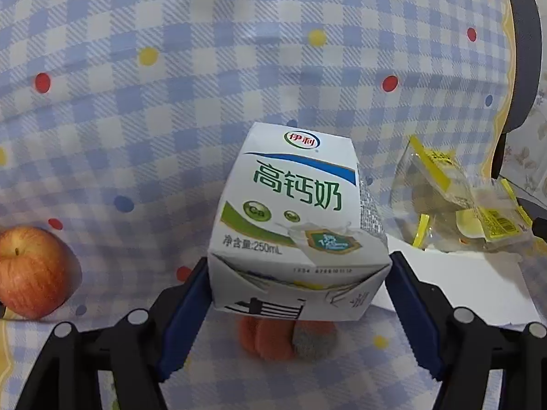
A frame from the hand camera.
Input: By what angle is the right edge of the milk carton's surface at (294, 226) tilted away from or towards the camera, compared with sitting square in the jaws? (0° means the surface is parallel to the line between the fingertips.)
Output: Away by 13 degrees
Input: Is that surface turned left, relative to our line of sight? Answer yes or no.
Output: No
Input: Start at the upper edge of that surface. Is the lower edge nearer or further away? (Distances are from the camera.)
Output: Nearer
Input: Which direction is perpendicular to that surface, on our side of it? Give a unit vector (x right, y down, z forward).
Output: [0.17, -0.73, -0.66]
